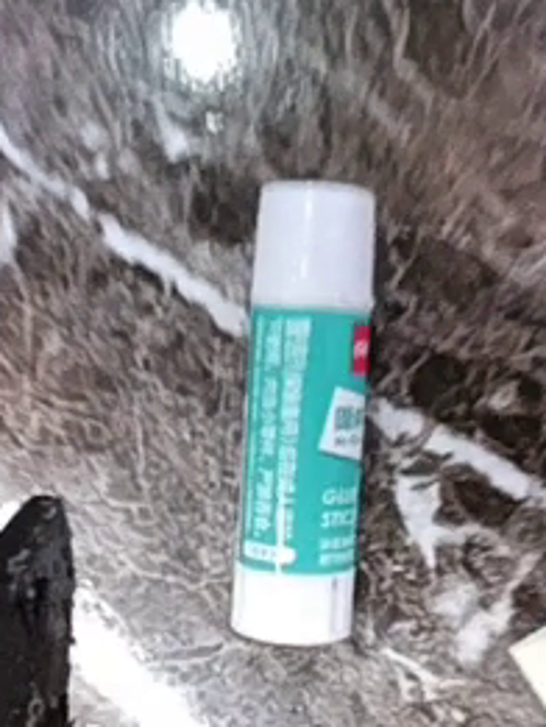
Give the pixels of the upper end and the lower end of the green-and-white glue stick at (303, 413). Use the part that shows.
(321, 183) and (284, 643)

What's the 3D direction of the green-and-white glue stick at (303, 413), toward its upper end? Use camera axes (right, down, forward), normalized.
(0.08, -1.00, -0.03)

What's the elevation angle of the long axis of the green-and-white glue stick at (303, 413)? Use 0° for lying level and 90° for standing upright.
1°.

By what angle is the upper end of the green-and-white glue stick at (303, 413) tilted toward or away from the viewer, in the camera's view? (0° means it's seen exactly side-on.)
Toward by 5°.

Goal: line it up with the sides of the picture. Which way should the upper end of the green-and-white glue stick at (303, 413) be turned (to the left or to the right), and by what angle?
Turn it left by 5°.

